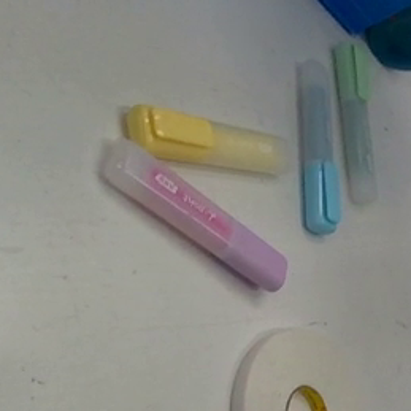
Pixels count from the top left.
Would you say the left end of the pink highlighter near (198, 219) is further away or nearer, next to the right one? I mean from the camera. Nearer.
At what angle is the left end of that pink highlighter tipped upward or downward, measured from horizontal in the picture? Upward by 36 deg.
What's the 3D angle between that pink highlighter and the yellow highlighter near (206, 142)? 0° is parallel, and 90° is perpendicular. 33 deg.
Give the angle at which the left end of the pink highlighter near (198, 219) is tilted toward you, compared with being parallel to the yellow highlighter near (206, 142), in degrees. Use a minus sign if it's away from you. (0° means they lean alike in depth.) -21
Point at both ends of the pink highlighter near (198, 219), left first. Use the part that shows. (106, 152) and (284, 282)
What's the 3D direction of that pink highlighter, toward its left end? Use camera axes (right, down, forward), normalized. [-0.73, -0.53, -0.43]
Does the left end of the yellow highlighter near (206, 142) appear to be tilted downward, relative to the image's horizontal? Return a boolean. False
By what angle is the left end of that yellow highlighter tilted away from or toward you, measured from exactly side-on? Toward me by 48 deg.
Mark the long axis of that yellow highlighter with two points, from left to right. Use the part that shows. (124, 126) and (286, 159)
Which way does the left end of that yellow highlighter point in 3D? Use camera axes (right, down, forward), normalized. [-0.67, -0.05, -0.74]
